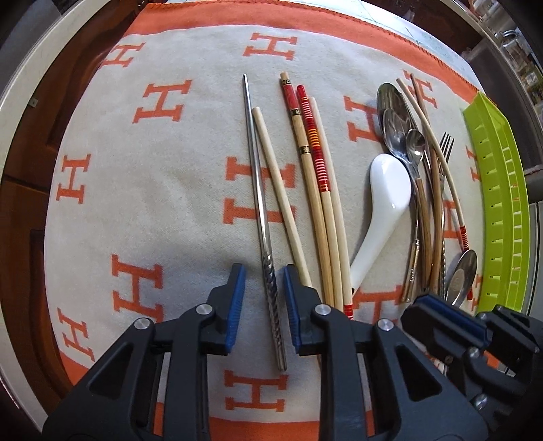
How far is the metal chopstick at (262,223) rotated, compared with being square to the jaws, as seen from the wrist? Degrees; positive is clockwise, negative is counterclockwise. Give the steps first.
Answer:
Ends: upper (244,74); lower (282,372)
Axis, lower to upper (right, down, forward): [-0.13, -0.99, 0.10]
Fingers: [-0.04, -0.30, 0.95]
Result: -8
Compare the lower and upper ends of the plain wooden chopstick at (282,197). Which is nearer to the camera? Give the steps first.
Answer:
Ends: upper (254,107); lower (306,288)
Axis, lower to upper (right, down, forward): [-0.26, -0.96, 0.10]
Result: Lower
